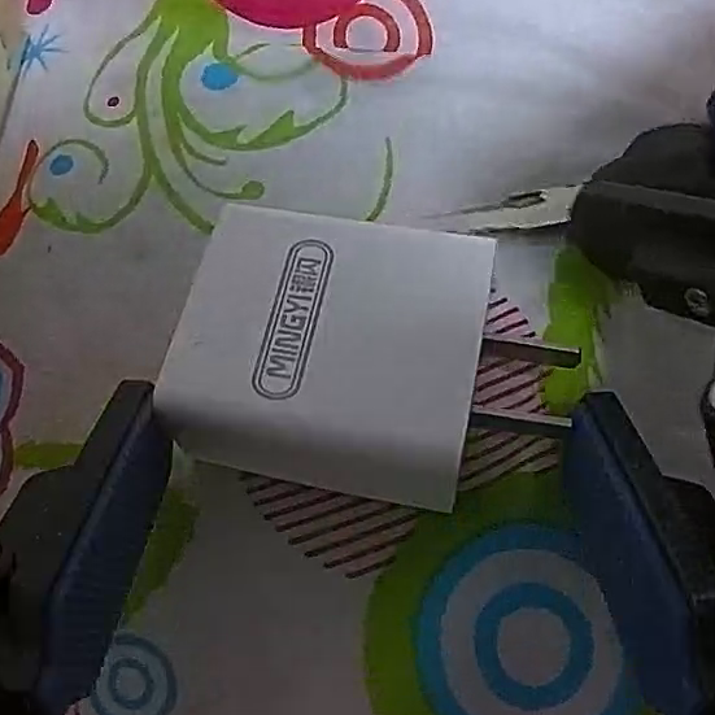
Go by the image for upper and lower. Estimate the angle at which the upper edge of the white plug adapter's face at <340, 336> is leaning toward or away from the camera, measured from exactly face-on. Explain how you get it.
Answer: Normal (right, down, forward): x=-0.06, y=-0.46, z=-0.89
Result: away by 29 deg
